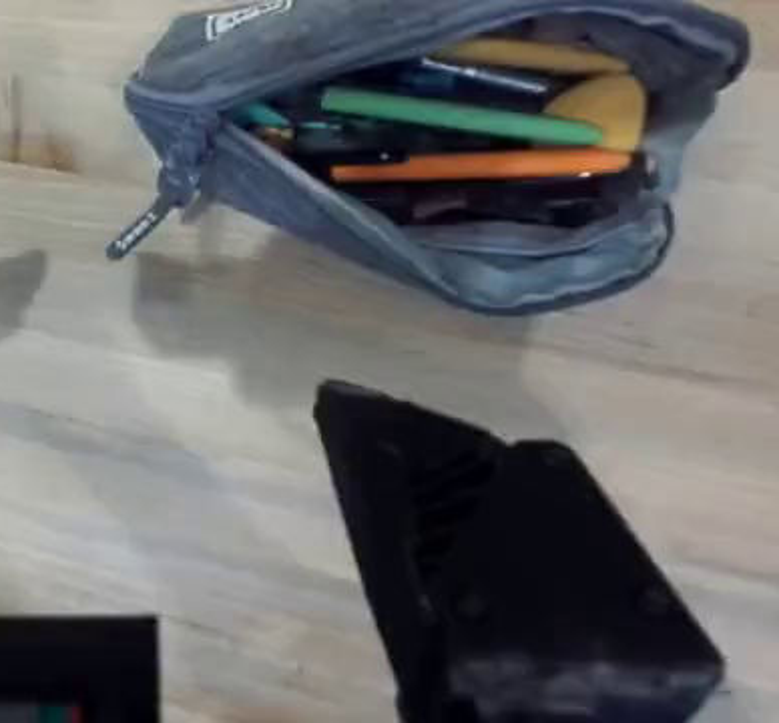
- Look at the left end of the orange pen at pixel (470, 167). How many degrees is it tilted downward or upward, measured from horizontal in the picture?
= 3° down
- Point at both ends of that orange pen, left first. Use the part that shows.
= (332, 175) and (631, 159)
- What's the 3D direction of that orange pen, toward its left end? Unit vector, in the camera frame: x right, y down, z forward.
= (-1.00, -0.03, 0.03)
